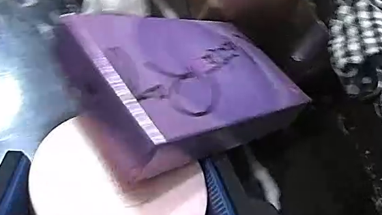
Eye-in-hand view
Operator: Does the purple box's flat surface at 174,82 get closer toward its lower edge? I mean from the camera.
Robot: Yep.
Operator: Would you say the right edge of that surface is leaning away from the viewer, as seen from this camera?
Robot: Yep.
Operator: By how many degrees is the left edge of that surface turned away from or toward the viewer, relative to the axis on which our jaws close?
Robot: 17 deg toward.
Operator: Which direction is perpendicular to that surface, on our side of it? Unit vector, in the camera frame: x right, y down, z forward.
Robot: (0.42, -0.67, -0.61)
